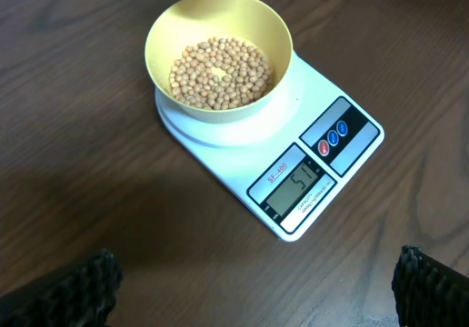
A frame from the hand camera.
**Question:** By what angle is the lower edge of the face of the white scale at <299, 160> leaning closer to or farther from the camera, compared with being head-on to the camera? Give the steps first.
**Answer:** Normal (right, down, forward): (0.05, -0.29, -0.96)
Result: closer to the camera by 18 degrees

